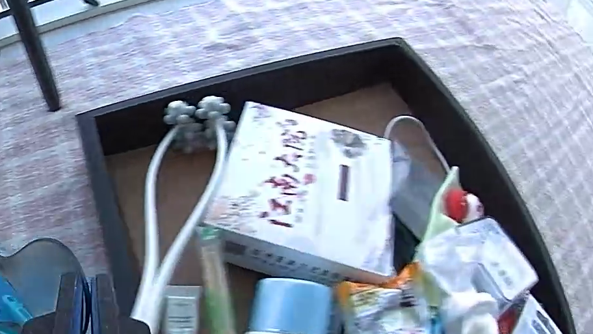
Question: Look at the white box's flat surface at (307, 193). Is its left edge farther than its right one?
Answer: No.

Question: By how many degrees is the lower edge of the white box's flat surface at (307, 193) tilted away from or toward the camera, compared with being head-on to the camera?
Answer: Toward by 41°.

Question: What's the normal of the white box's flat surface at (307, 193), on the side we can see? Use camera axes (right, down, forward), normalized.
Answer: (0.21, -0.68, -0.70)

